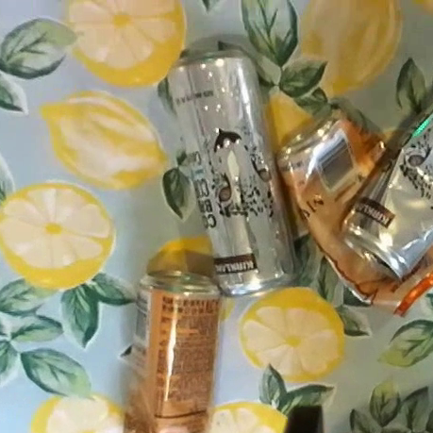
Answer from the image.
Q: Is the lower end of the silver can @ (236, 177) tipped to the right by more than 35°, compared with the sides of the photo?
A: no
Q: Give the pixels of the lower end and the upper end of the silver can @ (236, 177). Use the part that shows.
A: (265, 290) and (204, 53)
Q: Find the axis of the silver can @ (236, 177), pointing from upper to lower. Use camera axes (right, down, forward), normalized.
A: [0.24, 0.97, 0.03]
